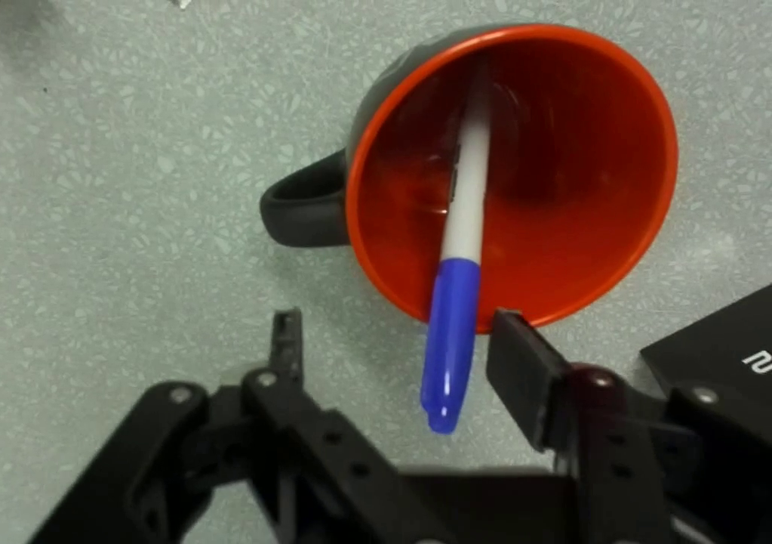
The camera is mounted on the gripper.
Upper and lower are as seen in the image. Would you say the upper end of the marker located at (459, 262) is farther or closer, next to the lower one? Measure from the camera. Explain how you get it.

Ends: upper (483, 85); lower (436, 433)
Axis, lower to upper (right, down, forward): (0.17, -0.89, 0.43)
Result: Farther.

